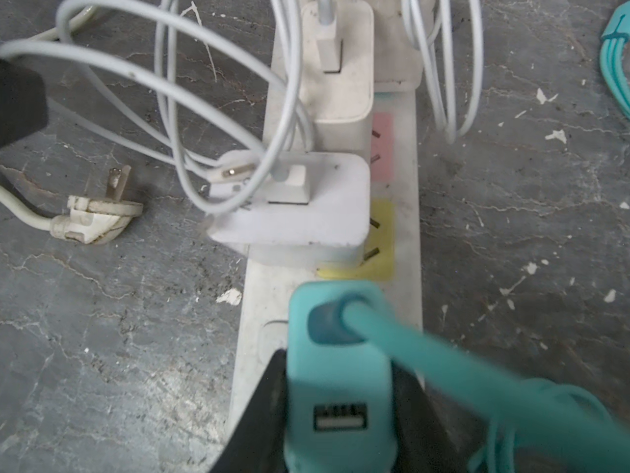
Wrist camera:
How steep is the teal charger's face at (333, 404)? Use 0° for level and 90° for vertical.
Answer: 3 degrees
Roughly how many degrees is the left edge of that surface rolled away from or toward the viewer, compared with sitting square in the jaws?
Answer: 2 degrees away
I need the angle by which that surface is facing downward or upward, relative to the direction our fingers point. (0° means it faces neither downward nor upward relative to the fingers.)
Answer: 44 degrees up
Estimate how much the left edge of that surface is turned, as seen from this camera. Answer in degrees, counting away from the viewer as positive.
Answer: 3
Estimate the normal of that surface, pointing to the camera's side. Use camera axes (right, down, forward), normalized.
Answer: [-0.12, -0.14, -0.98]
